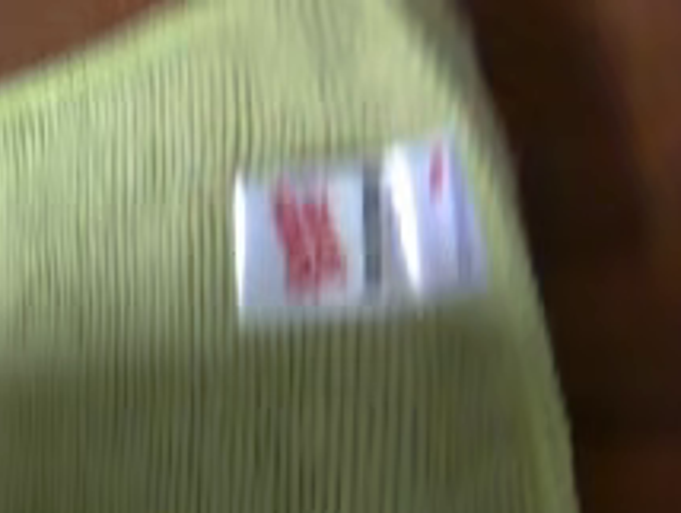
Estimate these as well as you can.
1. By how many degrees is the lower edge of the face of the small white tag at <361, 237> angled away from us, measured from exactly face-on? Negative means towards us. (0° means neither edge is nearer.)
-15
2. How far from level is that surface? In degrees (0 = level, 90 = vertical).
3 deg
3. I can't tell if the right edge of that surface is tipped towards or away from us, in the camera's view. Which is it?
towards
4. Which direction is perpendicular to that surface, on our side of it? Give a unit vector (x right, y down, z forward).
[-0.43, -0.23, -0.87]
